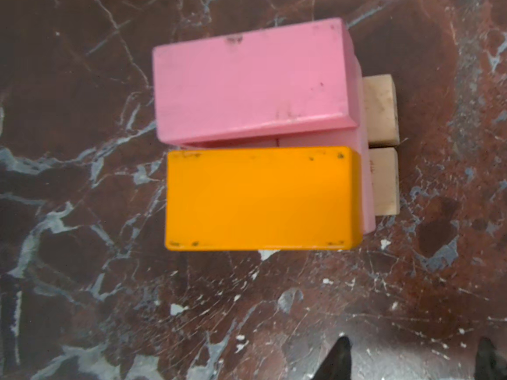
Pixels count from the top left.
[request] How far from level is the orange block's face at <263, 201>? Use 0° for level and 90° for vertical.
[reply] 1°
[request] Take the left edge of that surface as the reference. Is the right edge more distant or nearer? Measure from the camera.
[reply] Nearer
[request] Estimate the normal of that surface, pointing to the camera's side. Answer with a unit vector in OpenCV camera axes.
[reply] x=-0.52, y=-0.02, z=-0.86
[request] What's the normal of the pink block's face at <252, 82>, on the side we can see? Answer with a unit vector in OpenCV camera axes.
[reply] x=-0.52, y=-0.01, z=-0.85
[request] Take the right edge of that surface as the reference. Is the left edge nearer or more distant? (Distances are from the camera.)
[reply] More distant
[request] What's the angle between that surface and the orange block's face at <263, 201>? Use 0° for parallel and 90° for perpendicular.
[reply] 1°
